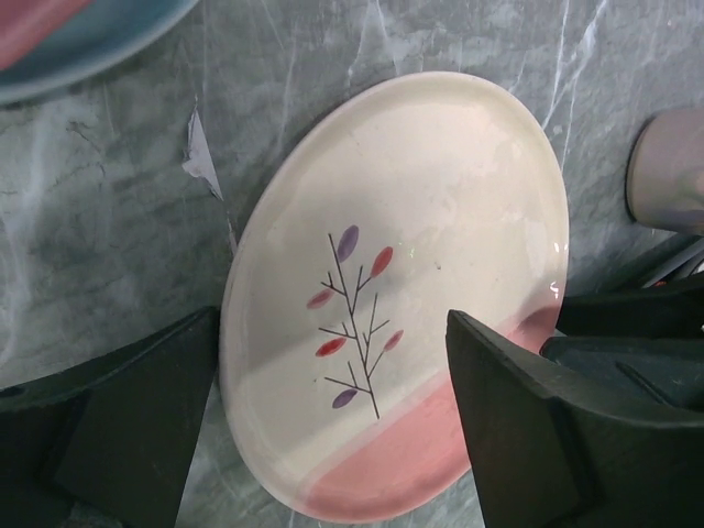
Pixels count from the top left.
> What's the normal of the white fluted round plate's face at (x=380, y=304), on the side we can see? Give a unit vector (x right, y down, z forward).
x=0.55, y=0.22, z=-0.81
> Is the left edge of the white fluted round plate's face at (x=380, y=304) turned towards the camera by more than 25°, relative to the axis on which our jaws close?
Yes
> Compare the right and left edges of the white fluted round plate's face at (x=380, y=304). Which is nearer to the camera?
Left
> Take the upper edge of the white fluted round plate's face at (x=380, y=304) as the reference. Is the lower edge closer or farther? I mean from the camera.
Farther
